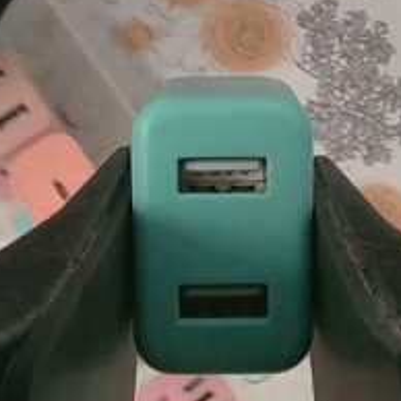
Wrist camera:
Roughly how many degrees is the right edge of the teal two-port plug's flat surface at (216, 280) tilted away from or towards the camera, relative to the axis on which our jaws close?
away from the camera by 3 degrees
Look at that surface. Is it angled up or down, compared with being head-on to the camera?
down
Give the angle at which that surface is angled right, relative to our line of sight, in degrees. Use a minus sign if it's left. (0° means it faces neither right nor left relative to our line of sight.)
1
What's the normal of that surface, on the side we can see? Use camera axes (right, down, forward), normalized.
[0.00, 0.25, -0.97]
